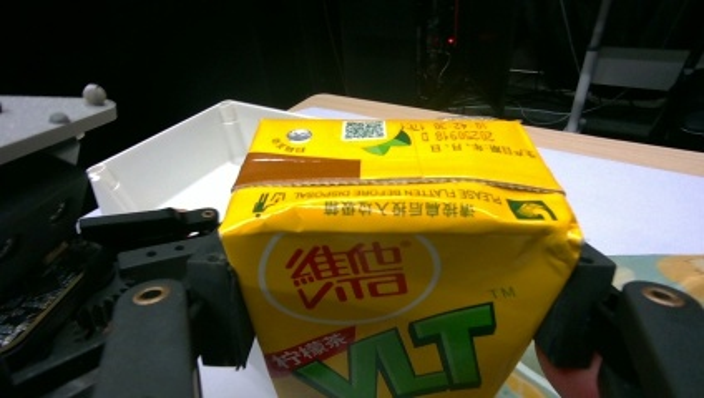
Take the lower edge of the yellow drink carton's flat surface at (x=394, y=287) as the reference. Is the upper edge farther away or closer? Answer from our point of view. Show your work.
Normal (right, down, forward): (-0.03, 0.52, -0.85)
Result: Closer.
